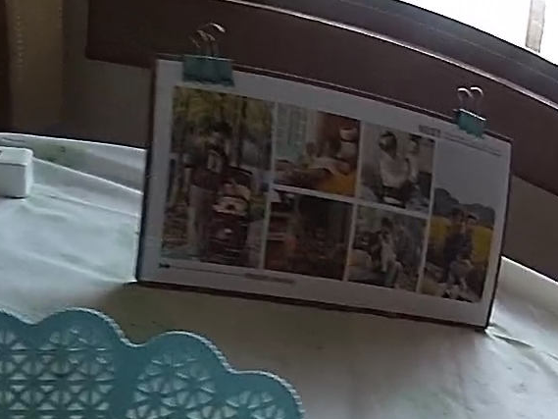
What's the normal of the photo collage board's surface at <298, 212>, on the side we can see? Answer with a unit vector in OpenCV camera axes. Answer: [0.35, 0.09, -0.93]
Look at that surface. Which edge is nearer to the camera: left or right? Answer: Left.
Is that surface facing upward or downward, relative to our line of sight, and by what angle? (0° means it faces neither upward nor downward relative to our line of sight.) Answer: Down by 6 deg.
